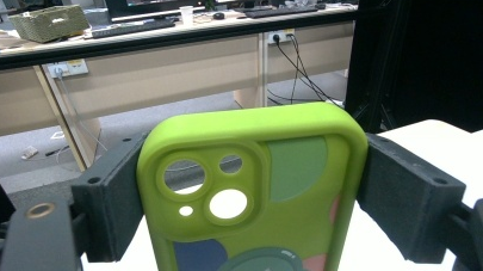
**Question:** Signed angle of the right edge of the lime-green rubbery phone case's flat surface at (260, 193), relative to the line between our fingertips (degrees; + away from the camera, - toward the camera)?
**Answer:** 6

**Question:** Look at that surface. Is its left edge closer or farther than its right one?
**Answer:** closer

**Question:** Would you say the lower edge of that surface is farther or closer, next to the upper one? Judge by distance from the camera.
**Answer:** farther

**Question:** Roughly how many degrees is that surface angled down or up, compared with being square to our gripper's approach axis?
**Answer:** 3° down

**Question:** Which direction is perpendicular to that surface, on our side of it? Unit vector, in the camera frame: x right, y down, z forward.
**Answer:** [0.15, 0.37, -0.92]

